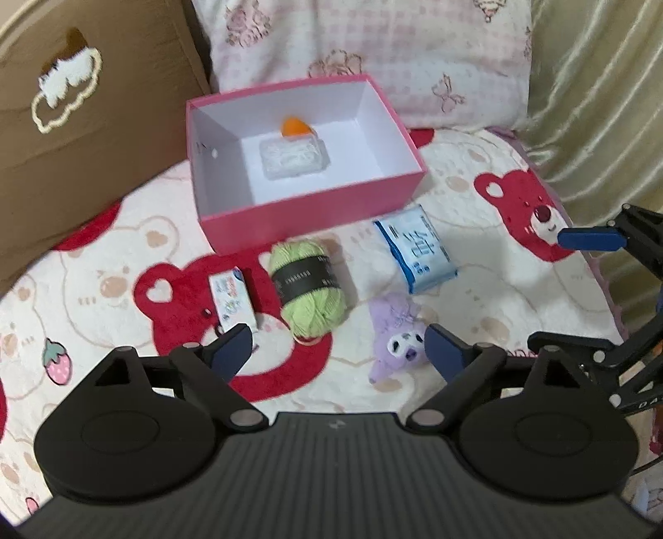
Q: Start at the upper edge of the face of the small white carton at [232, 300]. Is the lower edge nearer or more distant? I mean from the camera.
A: nearer
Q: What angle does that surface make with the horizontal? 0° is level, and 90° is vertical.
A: 4°
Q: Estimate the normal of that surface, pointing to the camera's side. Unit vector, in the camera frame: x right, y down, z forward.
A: [0.16, -0.32, -0.94]
